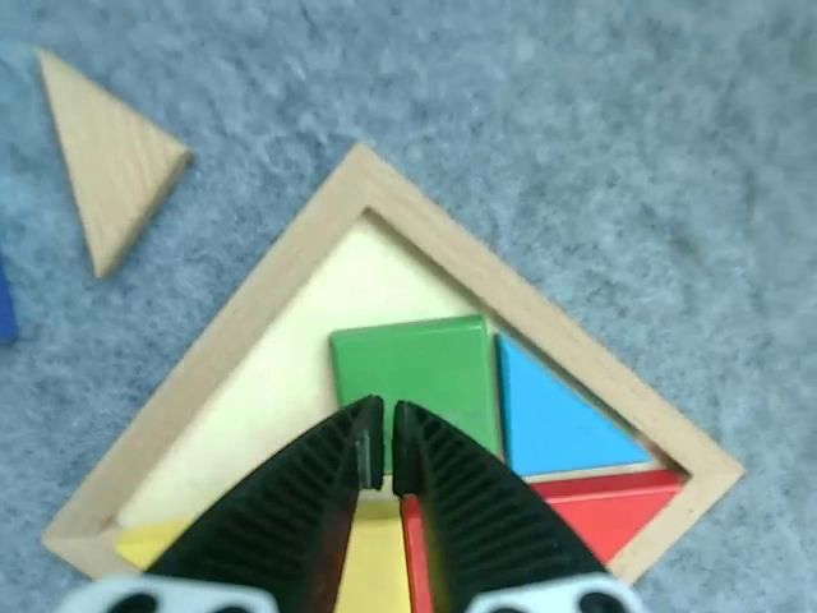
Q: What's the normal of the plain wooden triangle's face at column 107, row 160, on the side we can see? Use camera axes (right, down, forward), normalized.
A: [0.06, 0.18, -0.98]
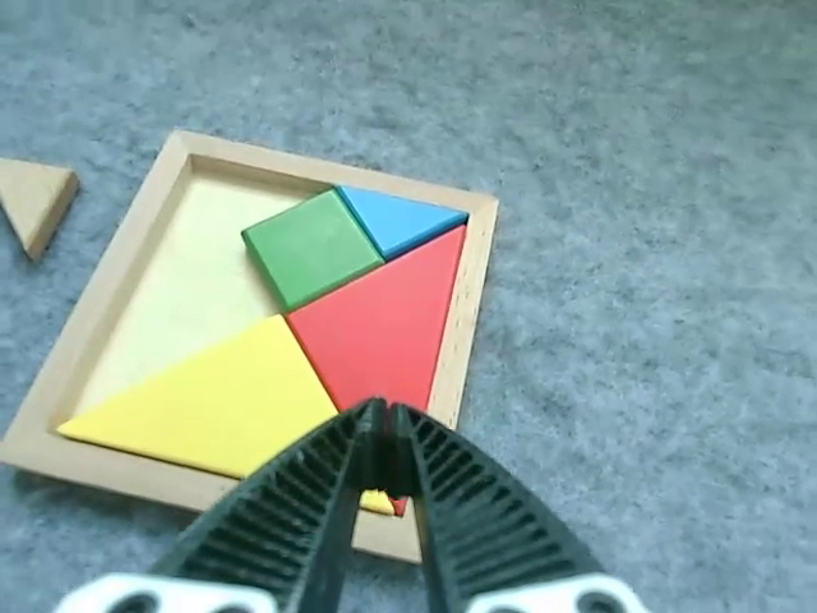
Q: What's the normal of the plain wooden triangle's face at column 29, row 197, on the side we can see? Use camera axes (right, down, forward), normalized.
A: [0.07, -0.46, -0.88]
